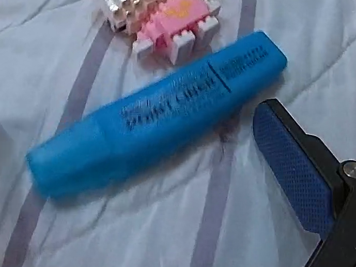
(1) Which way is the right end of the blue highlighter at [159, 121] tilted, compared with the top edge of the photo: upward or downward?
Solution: up
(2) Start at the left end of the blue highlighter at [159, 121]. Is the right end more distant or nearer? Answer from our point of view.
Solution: more distant
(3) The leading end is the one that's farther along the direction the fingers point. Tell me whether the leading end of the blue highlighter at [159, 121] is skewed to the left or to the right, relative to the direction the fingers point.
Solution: right
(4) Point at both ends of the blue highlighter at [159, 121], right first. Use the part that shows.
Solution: [277, 45] and [34, 183]
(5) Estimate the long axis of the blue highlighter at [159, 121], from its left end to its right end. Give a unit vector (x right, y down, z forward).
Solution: [0.83, -0.50, 0.24]
